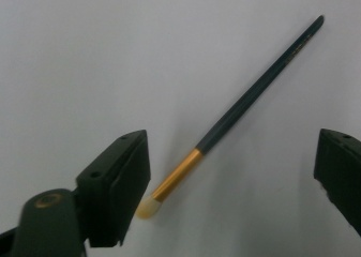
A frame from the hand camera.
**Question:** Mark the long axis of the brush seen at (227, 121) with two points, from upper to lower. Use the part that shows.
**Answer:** (324, 17) and (138, 217)

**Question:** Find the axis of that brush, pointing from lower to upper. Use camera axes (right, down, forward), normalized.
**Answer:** (0.68, -0.73, -0.01)

